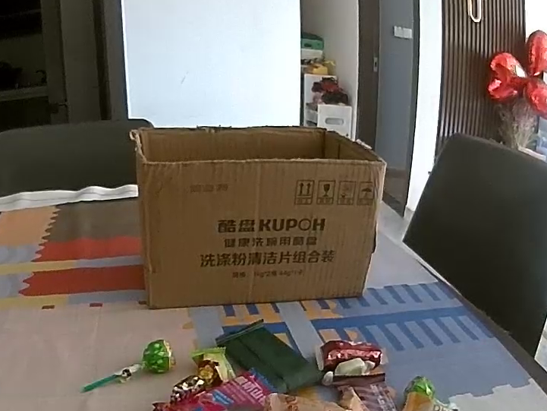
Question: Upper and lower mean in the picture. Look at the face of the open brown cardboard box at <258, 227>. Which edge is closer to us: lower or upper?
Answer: upper

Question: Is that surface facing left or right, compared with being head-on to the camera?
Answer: right

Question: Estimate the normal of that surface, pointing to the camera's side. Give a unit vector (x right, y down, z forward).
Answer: x=0.26, y=0.37, z=-0.89

